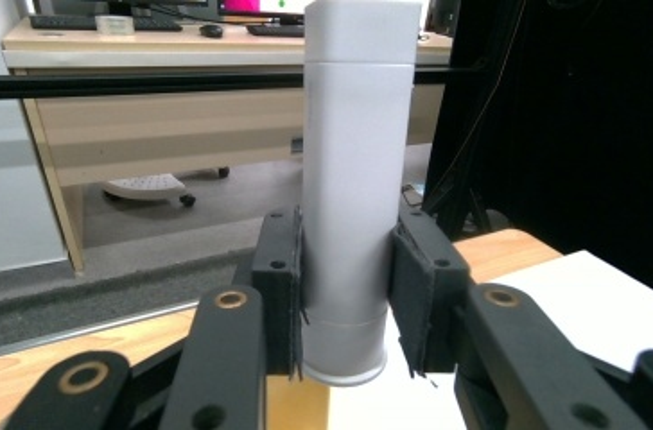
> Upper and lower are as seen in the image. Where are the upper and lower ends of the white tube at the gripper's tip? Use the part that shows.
(x=369, y=0) and (x=336, y=384)
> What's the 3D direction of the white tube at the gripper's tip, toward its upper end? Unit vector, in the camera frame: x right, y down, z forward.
(0.06, -0.95, -0.30)
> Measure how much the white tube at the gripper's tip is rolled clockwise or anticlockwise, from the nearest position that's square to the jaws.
Clockwise by 3 deg
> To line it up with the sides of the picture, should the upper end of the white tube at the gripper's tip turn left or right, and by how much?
Turn it left by 5 deg
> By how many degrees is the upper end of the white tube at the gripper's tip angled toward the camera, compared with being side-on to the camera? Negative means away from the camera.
18
